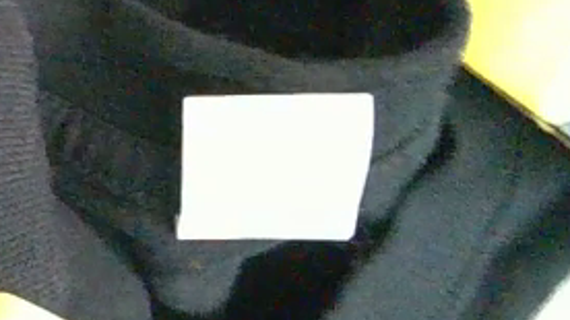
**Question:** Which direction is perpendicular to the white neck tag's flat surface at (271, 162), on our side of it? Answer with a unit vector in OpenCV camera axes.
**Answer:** [0.25, 0.48, -0.84]

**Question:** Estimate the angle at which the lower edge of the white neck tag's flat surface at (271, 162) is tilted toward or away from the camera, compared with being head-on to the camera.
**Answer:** 30 deg away

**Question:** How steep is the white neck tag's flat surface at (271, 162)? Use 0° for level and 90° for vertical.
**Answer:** 51 deg

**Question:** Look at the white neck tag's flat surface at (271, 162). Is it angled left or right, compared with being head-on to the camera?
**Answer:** Right

